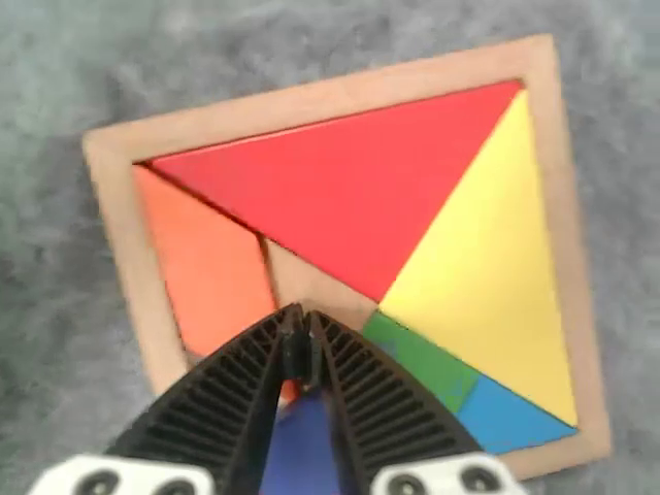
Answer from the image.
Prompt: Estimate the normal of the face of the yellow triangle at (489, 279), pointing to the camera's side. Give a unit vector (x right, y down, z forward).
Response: (0.10, 0.12, -0.99)

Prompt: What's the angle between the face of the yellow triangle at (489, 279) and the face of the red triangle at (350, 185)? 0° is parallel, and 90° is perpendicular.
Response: 2 deg

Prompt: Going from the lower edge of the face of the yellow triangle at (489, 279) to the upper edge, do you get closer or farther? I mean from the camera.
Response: closer

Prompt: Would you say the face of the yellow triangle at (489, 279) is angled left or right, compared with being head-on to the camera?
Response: right

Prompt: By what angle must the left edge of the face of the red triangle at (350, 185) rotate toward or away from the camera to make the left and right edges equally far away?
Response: turn it 6 deg away from the camera

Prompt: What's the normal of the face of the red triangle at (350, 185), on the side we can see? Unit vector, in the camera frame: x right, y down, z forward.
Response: (0.06, 0.11, -0.99)

